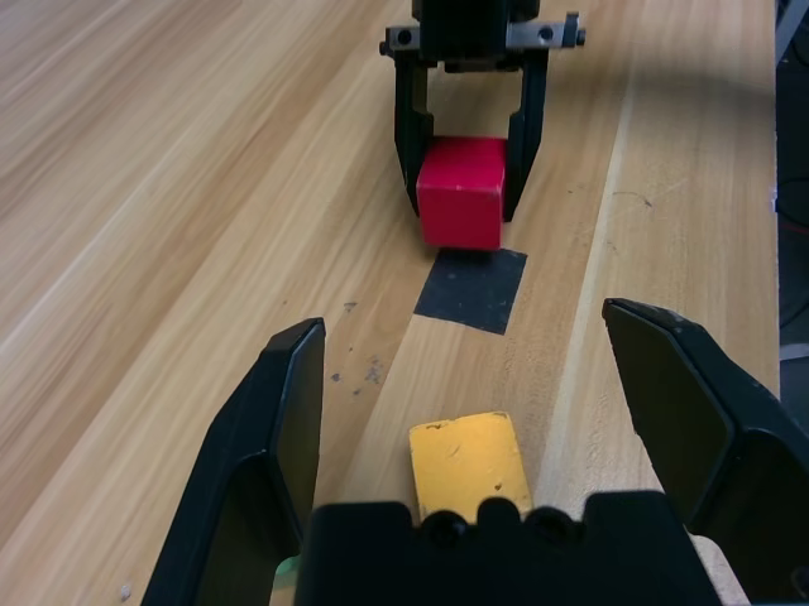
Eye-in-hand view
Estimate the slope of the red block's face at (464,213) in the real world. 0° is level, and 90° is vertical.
82°.

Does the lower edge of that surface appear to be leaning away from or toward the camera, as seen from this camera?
Away from the camera.

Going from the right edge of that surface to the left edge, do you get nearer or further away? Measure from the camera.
Further away.

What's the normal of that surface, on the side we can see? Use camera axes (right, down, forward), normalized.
[-0.26, 0.75, -0.61]

